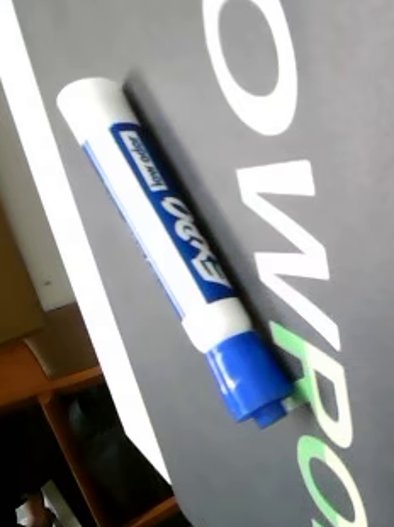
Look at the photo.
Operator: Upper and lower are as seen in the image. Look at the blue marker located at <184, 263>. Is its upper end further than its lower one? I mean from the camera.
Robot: Yes.
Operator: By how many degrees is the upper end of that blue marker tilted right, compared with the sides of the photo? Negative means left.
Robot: -29
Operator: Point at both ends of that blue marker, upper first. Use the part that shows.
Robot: <82, 79> and <273, 422>
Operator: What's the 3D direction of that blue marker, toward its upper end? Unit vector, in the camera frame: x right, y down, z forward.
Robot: x=-0.42, y=-0.85, z=0.31
